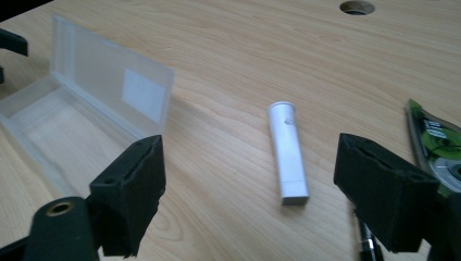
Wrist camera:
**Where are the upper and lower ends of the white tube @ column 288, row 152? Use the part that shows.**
column 278, row 101 and column 298, row 205

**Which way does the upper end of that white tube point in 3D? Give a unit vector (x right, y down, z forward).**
[-0.02, -0.81, 0.59]

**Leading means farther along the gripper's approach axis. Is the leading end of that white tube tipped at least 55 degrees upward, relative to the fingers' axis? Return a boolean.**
False

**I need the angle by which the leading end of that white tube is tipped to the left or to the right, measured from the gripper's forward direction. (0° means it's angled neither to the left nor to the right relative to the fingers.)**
2 degrees to the left.

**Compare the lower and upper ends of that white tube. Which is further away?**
The upper end.

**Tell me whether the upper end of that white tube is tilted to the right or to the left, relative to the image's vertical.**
To the left.

